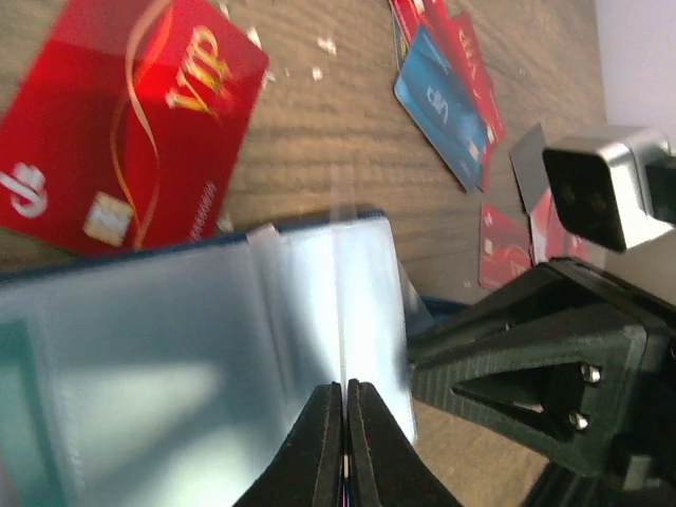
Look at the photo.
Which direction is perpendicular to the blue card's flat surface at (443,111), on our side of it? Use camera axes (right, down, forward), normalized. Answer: [0.71, -0.06, -0.71]
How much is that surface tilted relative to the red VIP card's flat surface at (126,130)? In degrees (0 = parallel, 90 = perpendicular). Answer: 1 degree
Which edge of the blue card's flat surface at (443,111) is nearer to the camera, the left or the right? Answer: Left
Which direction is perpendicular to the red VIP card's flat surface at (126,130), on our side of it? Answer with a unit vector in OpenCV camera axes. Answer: [0.72, -0.08, -0.69]
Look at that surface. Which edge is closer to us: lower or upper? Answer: Lower
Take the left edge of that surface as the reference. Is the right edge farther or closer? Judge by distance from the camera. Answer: Farther
